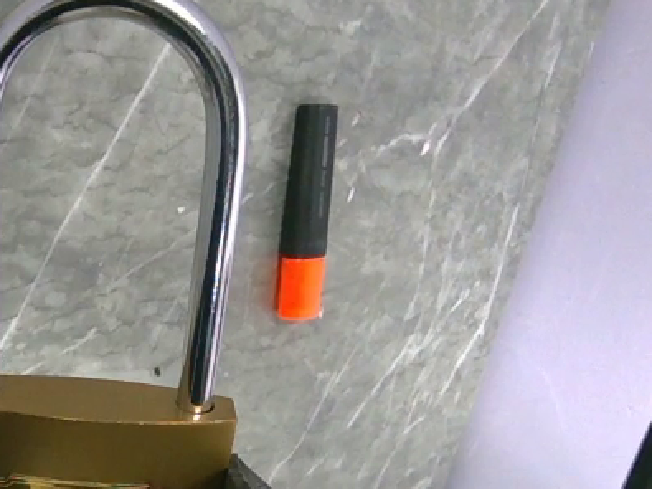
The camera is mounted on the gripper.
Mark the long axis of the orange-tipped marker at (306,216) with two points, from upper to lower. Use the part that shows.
(316,104) and (296,321)

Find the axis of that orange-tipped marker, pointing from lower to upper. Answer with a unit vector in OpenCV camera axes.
(0.08, -0.99, -0.12)

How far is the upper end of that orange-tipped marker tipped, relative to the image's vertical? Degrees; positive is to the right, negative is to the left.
5

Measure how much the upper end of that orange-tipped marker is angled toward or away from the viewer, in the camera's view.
5 degrees toward

